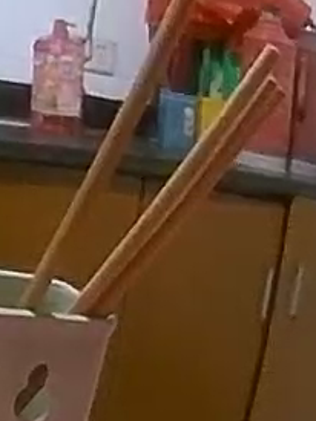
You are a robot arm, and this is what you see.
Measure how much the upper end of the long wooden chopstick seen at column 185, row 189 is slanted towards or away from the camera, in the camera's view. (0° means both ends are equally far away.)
9° towards
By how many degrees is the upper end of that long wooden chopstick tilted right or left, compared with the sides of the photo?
38° right
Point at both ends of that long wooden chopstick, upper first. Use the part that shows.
column 282, row 58 and column 81, row 317
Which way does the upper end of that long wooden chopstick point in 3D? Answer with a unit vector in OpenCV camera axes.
(0.64, -0.75, -0.18)
